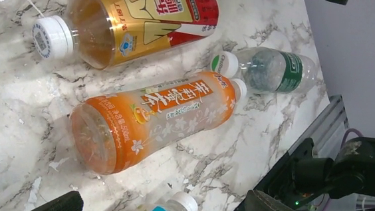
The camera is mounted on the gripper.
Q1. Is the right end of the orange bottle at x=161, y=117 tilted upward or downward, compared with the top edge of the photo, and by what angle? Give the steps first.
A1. Ends: right x=245, y=86; left x=76, y=149
Result: 21 deg up

